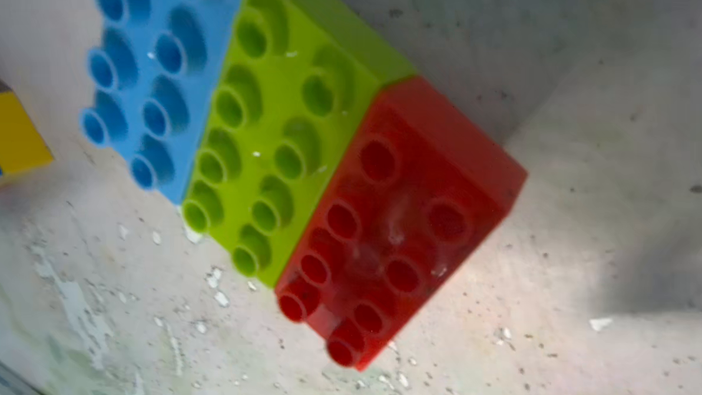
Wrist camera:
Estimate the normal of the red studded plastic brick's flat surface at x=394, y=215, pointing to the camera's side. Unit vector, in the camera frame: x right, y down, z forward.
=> (-0.53, 0.37, -0.76)
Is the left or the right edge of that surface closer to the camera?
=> Right.
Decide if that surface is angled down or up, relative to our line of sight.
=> Down.
